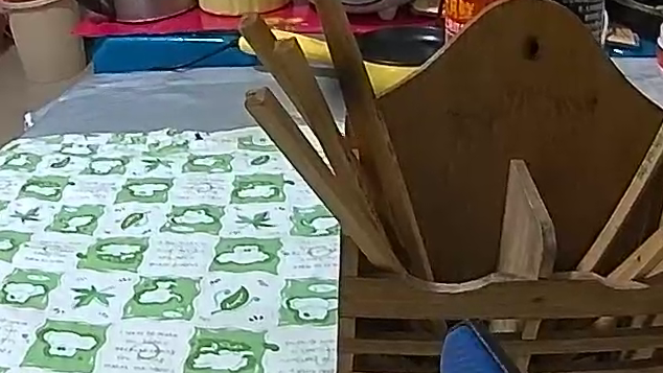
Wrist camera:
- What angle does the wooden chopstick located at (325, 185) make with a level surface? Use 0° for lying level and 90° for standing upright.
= 55 degrees.
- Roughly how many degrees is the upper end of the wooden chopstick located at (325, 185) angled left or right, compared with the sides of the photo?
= Left by 39 degrees.
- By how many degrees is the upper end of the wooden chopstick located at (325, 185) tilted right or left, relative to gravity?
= Left by 27 degrees.
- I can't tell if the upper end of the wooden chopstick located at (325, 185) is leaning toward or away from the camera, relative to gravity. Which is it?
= Toward.
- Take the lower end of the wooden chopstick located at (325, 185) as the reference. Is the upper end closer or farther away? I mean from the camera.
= Closer.
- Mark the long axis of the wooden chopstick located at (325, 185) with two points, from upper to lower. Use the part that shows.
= (250, 92) and (399, 279)
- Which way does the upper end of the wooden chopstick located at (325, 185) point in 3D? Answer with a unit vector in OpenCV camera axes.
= x=-0.42, y=-0.52, z=-0.74
